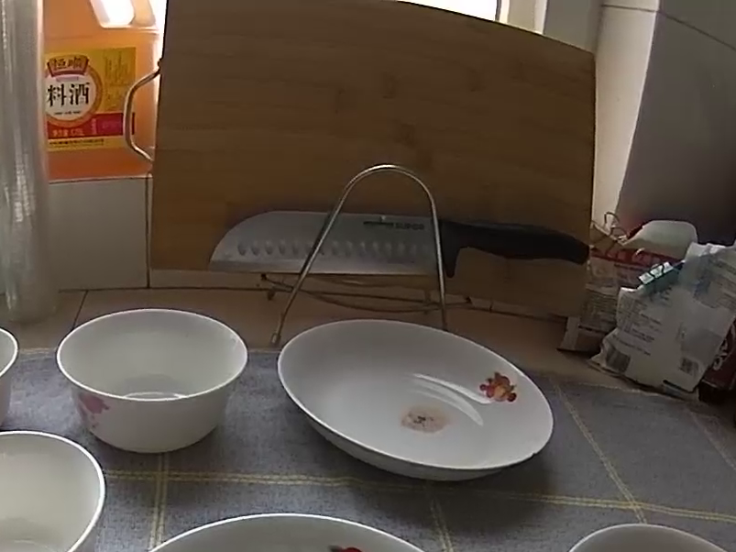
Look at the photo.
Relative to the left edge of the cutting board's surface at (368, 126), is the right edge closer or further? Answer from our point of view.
Further.
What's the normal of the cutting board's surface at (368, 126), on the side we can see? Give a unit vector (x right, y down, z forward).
[0.21, -0.02, -0.98]
